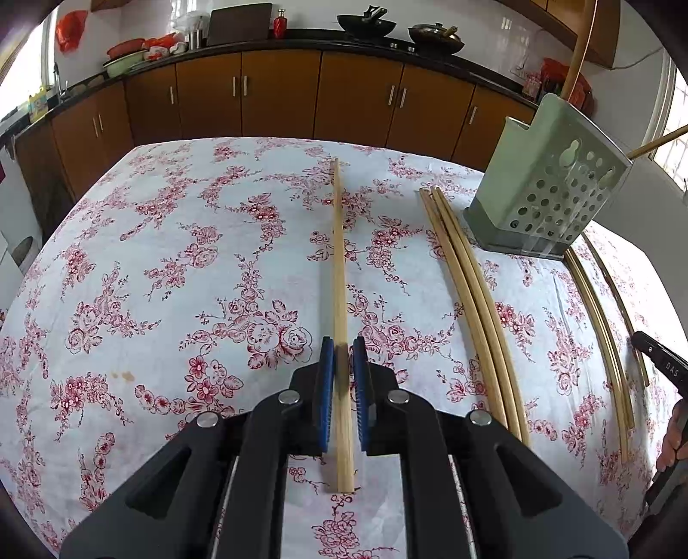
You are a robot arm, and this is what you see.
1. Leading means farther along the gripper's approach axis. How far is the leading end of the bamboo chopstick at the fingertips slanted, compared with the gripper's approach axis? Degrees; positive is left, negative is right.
2
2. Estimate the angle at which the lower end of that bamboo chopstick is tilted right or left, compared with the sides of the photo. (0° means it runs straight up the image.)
2 degrees right.
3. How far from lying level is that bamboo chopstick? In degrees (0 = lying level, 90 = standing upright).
0 degrees.
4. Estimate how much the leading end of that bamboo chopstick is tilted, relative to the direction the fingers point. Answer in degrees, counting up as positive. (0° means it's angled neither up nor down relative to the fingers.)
36
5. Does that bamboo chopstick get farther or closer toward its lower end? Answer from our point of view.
Closer.
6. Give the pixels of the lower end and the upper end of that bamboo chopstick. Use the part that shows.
346,492 and 336,158
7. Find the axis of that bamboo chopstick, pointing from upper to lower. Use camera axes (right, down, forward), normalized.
[0.03, 0.78, -0.63]
